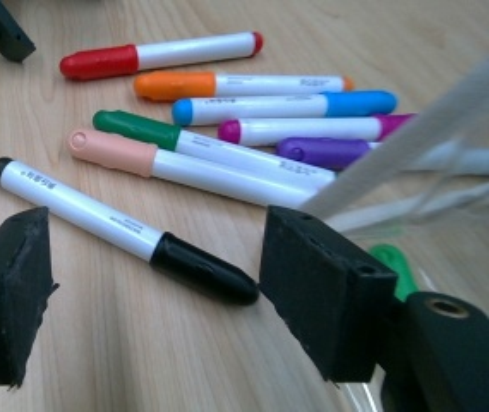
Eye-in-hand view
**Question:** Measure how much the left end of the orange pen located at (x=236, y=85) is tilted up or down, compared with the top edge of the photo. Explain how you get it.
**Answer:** Ends: left (x=134, y=85); right (x=352, y=86)
Result: 0°

